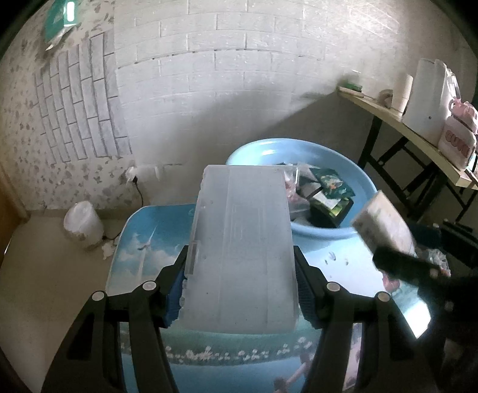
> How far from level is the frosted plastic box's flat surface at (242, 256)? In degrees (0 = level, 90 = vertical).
14°.
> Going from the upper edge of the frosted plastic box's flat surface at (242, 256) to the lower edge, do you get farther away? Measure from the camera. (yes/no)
No.
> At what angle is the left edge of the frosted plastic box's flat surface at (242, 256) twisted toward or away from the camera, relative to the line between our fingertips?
Toward the camera by 5°.
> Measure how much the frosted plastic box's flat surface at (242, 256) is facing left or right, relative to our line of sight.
Right by 7°.
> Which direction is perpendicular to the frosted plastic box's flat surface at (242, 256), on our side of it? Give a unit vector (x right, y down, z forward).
[0.11, -0.61, -0.79]
